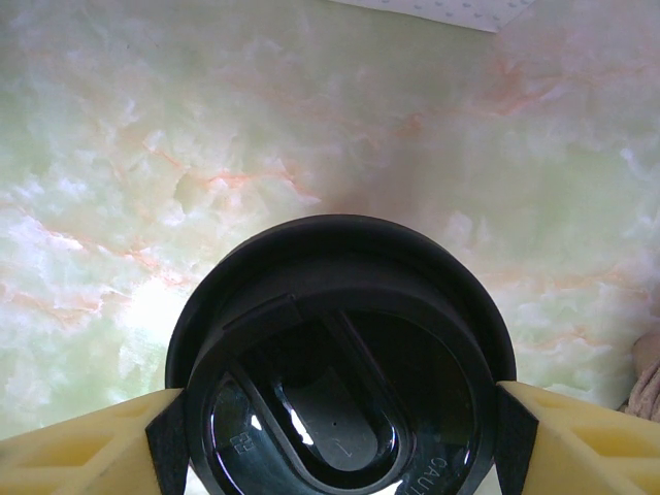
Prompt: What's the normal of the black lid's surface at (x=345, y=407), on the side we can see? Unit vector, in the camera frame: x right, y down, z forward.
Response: x=-0.01, y=0.24, z=-0.97

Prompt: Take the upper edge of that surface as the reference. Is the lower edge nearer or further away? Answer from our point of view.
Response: further away

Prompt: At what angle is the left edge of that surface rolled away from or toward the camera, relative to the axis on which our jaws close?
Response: 0°

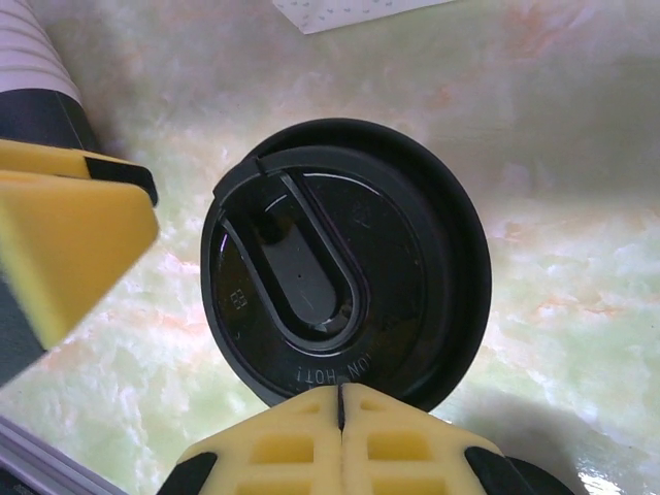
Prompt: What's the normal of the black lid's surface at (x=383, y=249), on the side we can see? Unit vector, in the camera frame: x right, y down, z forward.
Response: x=-0.36, y=0.12, z=-0.93

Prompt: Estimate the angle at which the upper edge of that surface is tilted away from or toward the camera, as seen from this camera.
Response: 7° toward

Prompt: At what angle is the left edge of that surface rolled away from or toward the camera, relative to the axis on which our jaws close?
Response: 20° away

